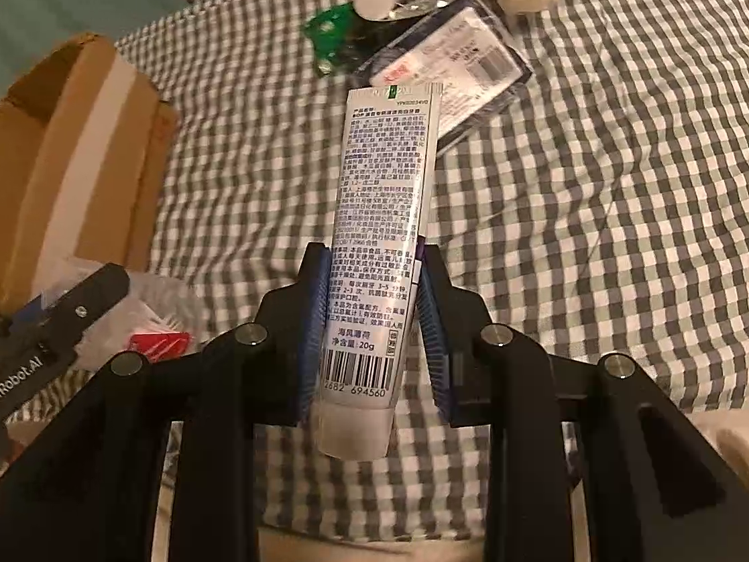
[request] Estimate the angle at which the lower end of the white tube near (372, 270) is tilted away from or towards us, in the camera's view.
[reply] Towards by 6°
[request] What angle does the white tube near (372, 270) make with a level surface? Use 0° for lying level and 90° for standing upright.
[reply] 7°
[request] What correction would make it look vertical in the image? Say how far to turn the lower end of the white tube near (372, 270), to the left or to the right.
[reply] Turn it right by 7°
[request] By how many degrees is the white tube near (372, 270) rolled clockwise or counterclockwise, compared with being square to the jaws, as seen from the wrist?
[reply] CW by 8°
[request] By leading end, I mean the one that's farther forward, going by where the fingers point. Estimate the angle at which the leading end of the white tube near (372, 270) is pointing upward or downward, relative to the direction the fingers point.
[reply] Up by 54°
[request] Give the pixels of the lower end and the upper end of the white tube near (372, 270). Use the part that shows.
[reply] (350, 459) and (393, 78)
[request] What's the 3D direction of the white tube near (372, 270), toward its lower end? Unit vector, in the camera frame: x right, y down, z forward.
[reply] (-0.11, 0.99, -0.05)
